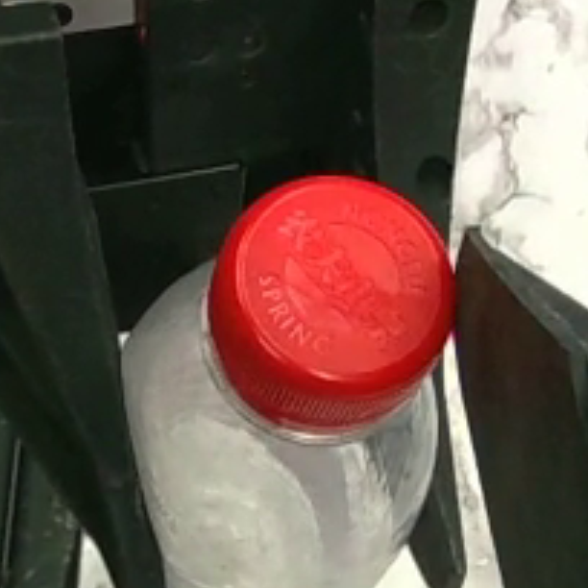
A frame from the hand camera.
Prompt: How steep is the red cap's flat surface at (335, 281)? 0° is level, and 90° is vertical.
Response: 9 degrees

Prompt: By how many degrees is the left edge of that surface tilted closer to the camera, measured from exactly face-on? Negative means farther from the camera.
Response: 11

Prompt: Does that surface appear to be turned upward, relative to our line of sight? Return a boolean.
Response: true

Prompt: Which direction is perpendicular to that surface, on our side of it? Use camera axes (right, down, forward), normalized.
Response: (0.15, -0.35, -0.93)

